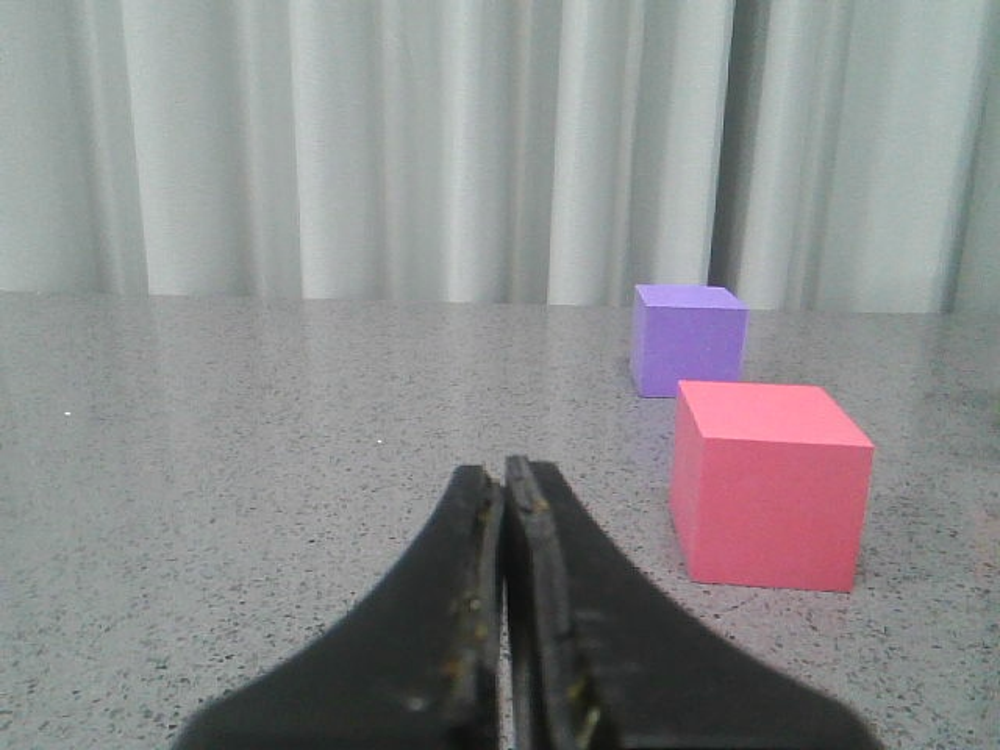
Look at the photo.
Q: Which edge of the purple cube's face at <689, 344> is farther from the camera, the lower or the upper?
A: lower
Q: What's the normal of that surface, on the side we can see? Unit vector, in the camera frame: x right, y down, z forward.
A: (-0.03, 0.35, -0.94)
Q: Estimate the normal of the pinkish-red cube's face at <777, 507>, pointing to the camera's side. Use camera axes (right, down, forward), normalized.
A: (-0.10, 0.34, -0.93)
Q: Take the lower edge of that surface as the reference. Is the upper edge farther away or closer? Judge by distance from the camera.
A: closer
